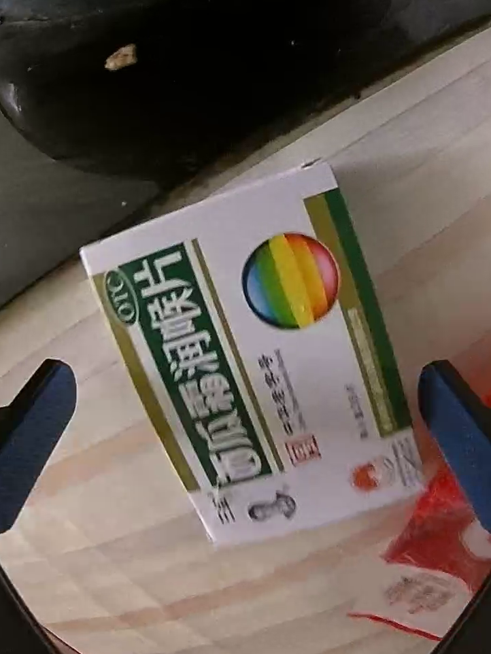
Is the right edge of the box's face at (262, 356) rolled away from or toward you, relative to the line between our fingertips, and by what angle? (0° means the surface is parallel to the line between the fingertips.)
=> Away by 1°
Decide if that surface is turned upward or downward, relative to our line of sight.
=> Down
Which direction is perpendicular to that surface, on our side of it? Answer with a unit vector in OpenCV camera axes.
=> [0.02, 0.23, -0.97]
